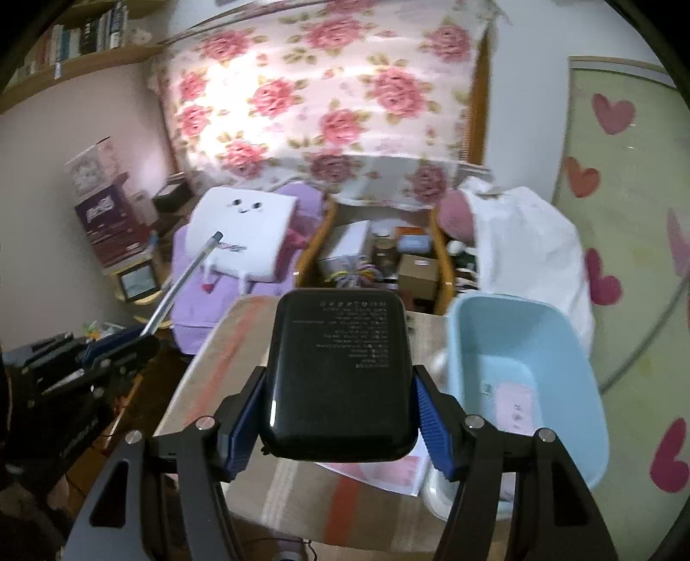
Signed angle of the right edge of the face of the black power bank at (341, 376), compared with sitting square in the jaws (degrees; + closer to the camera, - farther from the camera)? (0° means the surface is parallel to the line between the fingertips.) 2
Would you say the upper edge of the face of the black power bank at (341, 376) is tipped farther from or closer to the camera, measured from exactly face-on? Farther.
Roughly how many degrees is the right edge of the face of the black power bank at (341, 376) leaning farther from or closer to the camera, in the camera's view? 1° closer.
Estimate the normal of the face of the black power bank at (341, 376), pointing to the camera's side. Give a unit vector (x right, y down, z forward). [-0.01, -0.59, -0.81]
